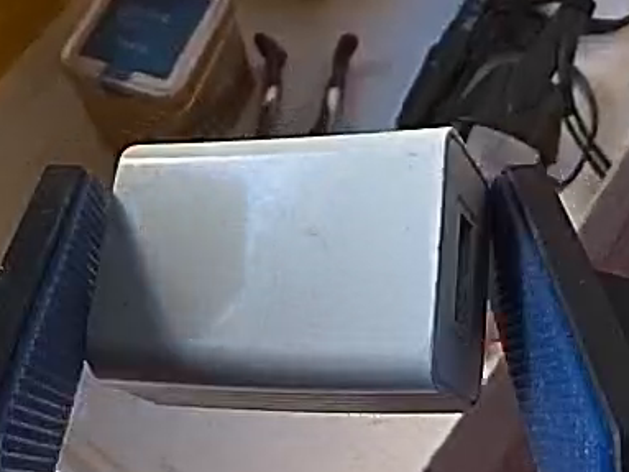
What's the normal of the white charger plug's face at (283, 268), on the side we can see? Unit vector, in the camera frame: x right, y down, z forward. [-0.31, -0.21, -0.93]
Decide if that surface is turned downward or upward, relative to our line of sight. Upward.
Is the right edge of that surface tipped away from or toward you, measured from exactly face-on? Toward me.
